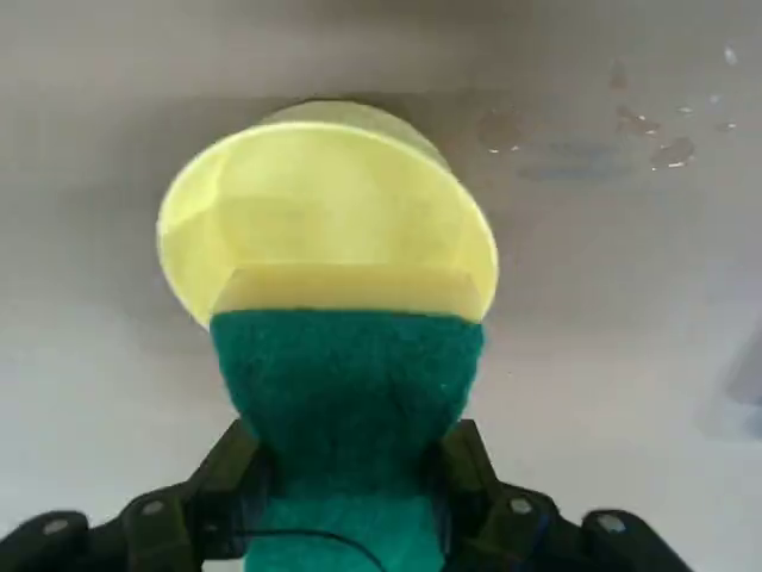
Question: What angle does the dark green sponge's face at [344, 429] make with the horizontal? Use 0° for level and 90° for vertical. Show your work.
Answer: Normal (right, down, forward): (0.00, 0.37, -0.93)
Up: (-0.05, 0.68, -0.73)
Result: 22°

